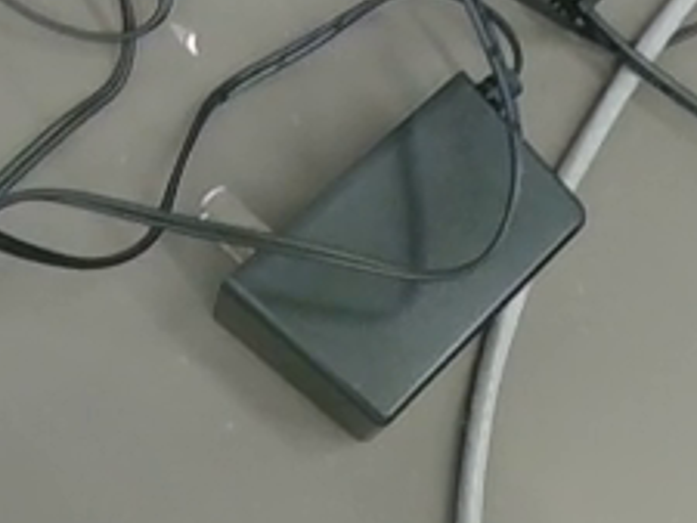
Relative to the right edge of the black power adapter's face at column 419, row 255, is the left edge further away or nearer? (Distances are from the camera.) Nearer.
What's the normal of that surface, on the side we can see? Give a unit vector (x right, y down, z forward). x=0.18, y=-0.25, z=-0.95
